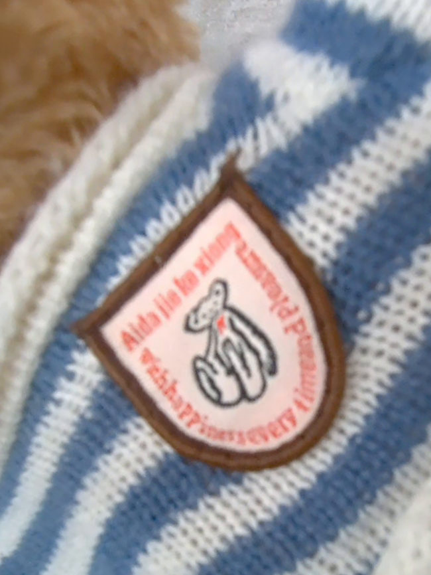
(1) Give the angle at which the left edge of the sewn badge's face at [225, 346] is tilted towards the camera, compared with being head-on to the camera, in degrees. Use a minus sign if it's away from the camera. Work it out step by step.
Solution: Normal (right, down, forward): x=-0.38, y=-0.04, z=-0.93
Result: -21
